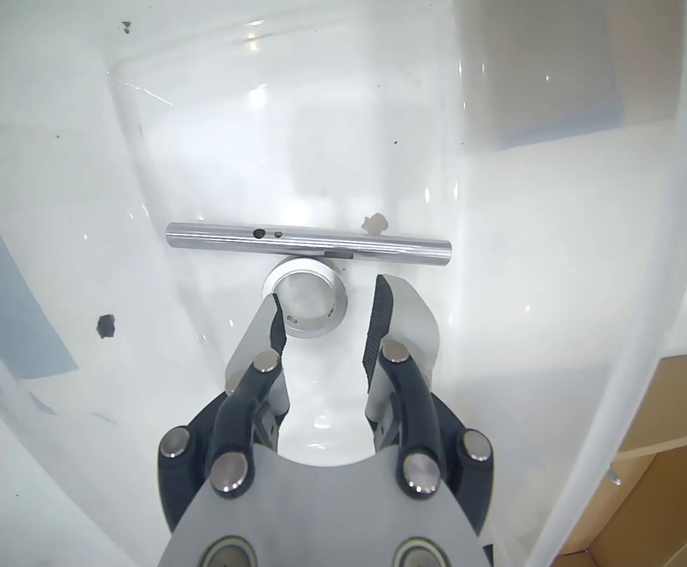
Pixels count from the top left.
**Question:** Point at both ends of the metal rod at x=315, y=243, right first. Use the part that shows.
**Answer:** x=451, y=254 and x=165, y=234

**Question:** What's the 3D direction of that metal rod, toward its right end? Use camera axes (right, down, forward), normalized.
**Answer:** x=1.00, y=0.08, z=0.00

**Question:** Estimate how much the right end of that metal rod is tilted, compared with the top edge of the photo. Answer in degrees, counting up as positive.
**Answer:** -4

